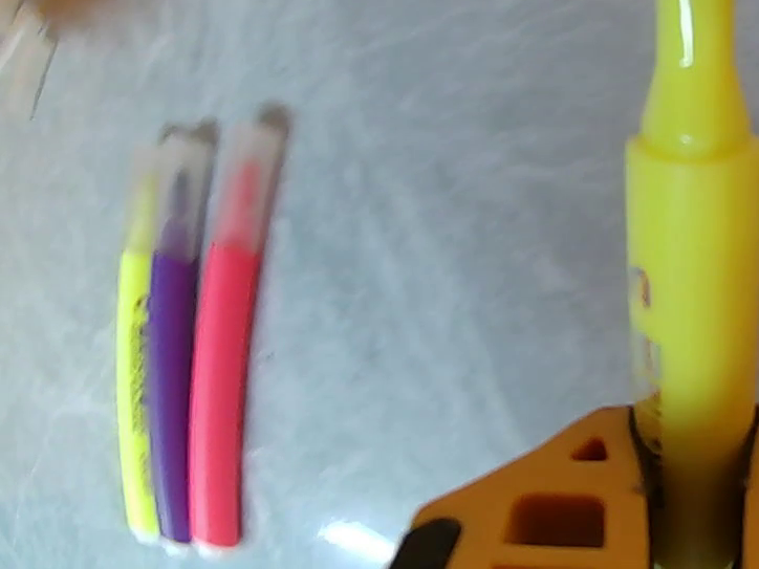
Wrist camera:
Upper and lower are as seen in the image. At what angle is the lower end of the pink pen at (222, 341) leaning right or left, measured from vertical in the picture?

Left by 6 degrees

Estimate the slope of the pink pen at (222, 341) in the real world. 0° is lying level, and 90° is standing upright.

3 degrees

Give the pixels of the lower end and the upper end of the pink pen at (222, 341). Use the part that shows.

(214, 554) and (262, 124)

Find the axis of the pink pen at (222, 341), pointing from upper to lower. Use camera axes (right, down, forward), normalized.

(-0.19, 0.98, -0.03)

